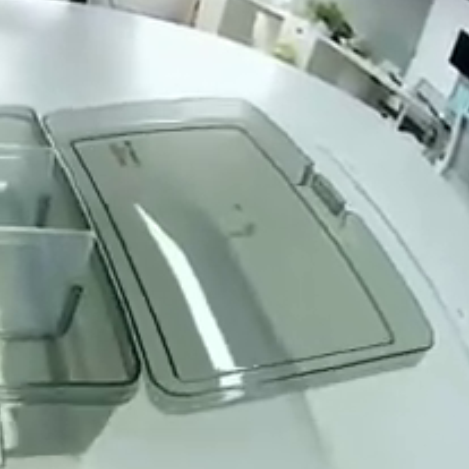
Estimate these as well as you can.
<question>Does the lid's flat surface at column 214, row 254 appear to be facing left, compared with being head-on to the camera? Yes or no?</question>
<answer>No.</answer>
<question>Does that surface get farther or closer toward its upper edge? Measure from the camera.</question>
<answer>Farther.</answer>
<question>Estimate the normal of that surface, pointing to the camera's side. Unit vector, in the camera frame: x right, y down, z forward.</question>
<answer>x=0.19, y=-0.74, z=-0.64</answer>
